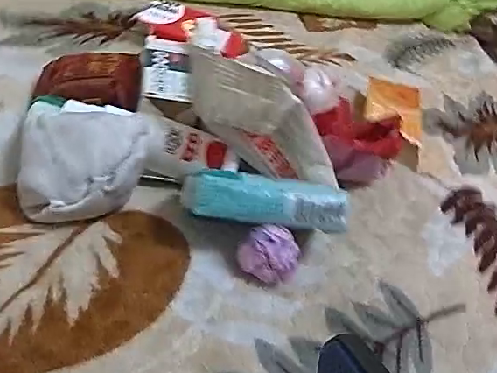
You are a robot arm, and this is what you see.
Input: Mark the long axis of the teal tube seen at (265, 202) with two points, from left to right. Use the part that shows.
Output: (181, 189) and (349, 214)
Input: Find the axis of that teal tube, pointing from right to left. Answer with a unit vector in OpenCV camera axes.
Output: (-0.96, -0.14, -0.23)
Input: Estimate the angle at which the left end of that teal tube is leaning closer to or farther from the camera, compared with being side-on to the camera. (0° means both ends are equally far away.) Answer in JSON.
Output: {"direction": "closer", "degrees": 16}
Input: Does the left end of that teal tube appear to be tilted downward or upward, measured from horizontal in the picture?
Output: up
